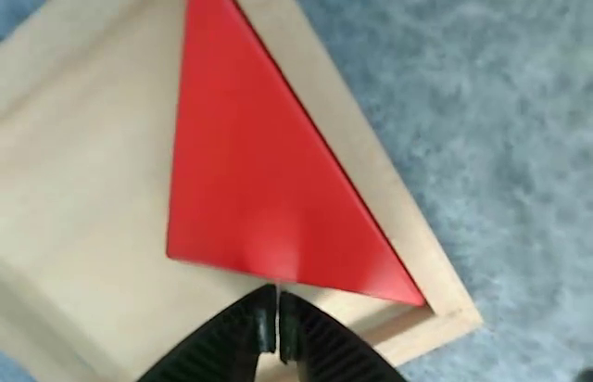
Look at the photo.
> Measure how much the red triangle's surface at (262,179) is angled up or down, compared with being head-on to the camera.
17° down
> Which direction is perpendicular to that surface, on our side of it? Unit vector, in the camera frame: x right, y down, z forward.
(-0.04, 0.32, -0.95)
